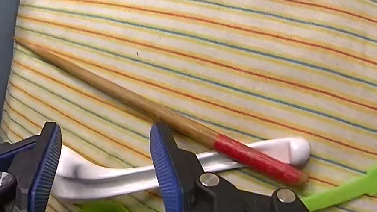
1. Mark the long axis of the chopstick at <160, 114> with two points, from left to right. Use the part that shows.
<15, 37> and <305, 183>
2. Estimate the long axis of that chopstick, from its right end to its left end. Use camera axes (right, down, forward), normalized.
(-0.86, -0.40, 0.32)
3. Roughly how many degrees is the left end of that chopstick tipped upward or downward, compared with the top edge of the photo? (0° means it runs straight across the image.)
27 deg up
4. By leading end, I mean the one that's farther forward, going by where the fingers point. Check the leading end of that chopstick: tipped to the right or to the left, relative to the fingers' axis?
left
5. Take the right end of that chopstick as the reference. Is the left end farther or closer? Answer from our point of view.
farther
